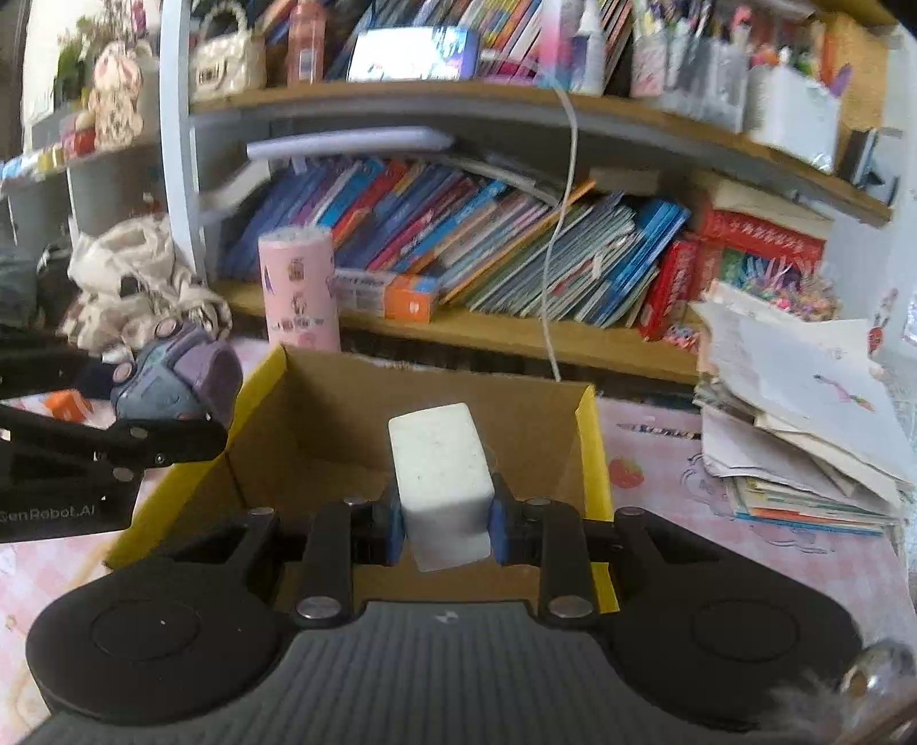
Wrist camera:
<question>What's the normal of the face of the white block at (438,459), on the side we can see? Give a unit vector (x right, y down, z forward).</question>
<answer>(-0.07, -0.75, -0.66)</answer>
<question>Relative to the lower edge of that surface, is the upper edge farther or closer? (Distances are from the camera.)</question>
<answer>Farther</answer>
